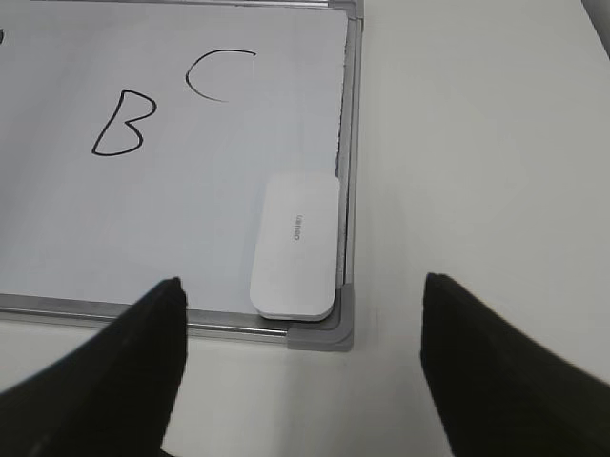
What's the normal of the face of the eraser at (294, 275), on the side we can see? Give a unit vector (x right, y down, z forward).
[-0.12, -0.69, -0.72]
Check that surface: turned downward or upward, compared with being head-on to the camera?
Up
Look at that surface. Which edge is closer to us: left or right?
Right
